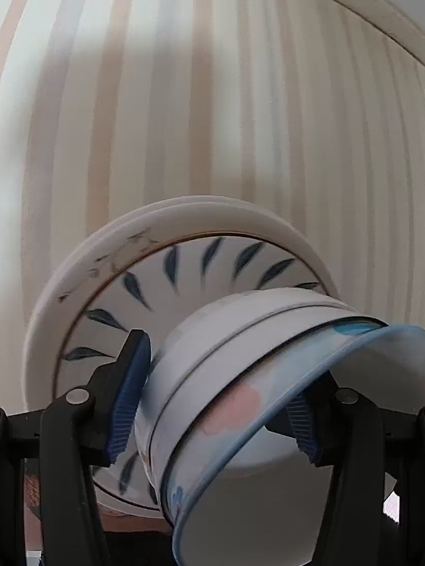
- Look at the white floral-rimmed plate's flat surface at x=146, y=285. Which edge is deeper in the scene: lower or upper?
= Lower
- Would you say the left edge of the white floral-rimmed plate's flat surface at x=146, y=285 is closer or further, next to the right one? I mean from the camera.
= Closer
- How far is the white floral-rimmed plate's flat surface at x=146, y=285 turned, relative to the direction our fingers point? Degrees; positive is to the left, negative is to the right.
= -26
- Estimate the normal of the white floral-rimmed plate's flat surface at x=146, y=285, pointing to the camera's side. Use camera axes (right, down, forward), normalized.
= x=0.44, y=0.19, z=-0.87
